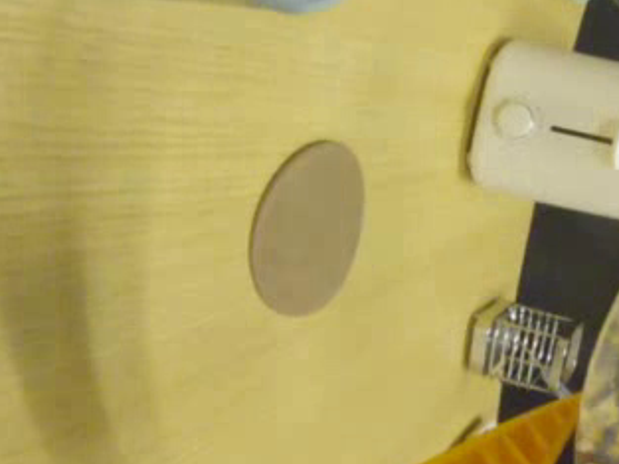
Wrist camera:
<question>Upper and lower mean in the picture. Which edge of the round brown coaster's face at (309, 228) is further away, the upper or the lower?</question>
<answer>the lower edge</answer>
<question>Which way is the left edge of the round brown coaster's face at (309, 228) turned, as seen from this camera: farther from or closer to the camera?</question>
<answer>closer to the camera</answer>
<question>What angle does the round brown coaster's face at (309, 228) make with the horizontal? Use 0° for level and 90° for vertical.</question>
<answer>0 degrees</answer>
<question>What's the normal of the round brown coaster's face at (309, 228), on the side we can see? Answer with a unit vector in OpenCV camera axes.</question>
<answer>x=0.83, y=0.25, z=-0.51</answer>
